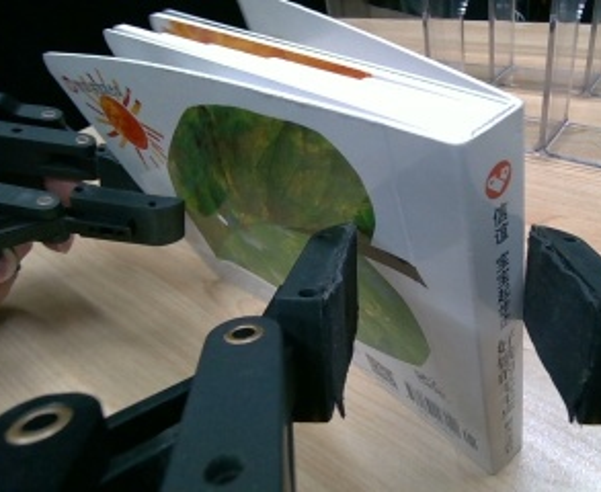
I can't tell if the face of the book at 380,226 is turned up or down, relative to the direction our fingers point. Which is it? Down
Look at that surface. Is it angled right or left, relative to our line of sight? Left
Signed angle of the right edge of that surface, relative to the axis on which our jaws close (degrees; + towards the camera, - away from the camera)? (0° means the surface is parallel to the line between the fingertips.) 37
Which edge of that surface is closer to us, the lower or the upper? Upper
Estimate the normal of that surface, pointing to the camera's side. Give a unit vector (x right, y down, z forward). x=-0.73, y=0.54, z=-0.43
